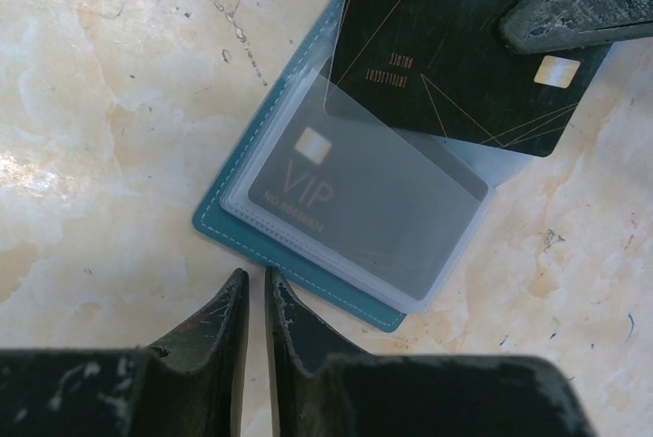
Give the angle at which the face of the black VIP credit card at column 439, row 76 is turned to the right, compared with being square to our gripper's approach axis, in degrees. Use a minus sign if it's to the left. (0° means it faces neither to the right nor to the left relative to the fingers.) 2
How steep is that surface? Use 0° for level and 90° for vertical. 13°
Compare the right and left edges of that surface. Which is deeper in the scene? right
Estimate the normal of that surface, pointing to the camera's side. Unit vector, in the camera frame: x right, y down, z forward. (0.18, 0.37, -0.91)
